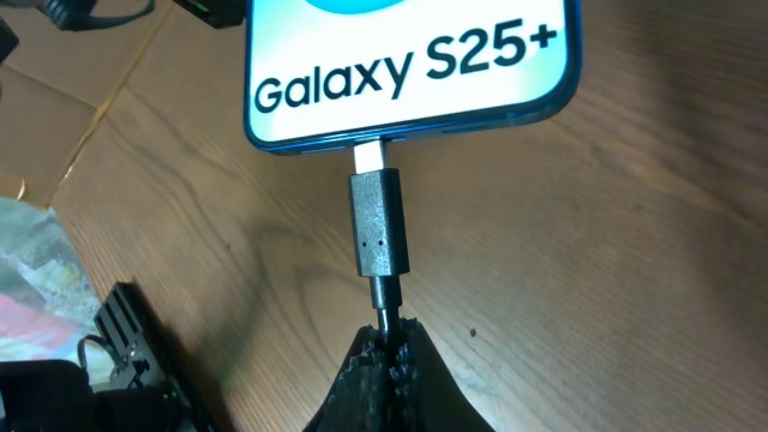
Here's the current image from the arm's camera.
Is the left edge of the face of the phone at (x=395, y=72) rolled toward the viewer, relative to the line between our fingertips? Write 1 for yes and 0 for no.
0

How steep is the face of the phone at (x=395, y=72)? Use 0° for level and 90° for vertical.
14°

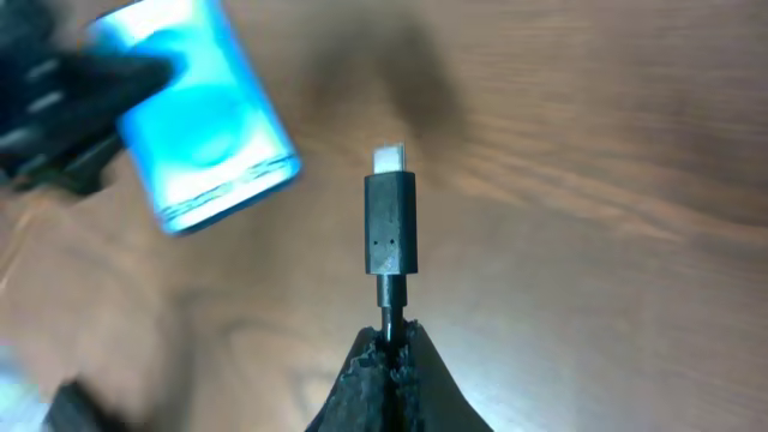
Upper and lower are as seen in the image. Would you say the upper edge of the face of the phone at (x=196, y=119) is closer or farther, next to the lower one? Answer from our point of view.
farther

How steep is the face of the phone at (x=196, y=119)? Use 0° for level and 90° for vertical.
30°

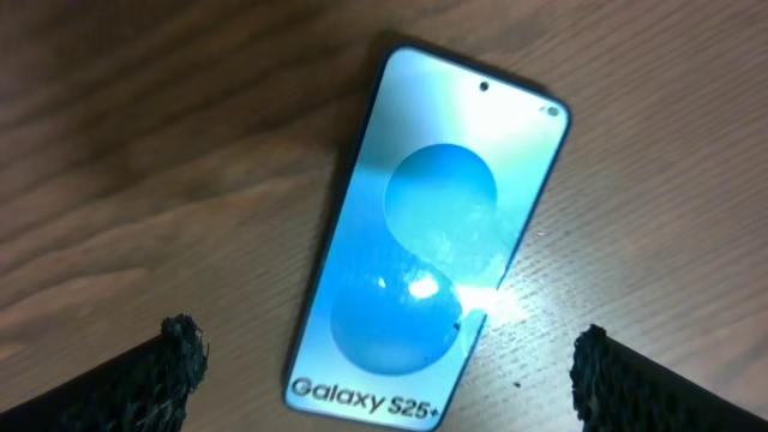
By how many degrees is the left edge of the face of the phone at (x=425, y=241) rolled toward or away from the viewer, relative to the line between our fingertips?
toward by 6°

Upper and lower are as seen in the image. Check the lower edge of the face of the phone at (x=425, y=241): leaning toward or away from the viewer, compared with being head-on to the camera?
away

